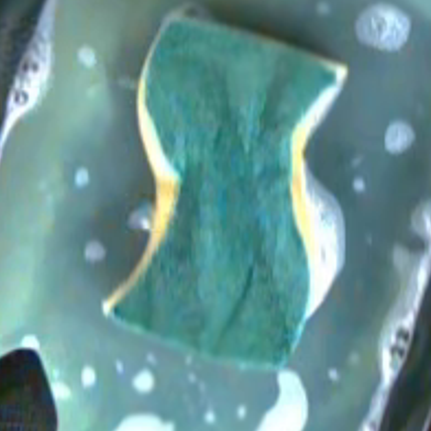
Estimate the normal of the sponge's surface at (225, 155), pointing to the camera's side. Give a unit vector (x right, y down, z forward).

[-0.09, 0.13, -0.99]

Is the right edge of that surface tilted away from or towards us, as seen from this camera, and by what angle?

towards by 5°

